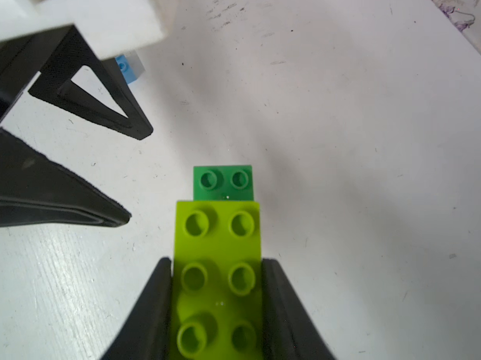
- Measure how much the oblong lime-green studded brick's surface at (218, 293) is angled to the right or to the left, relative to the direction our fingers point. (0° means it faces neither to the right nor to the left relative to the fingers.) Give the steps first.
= Normal (right, down, forward): (0.18, -0.08, -0.98)
Fingers: (-0.07, -0.61, 0.79)
Result: 7° right.
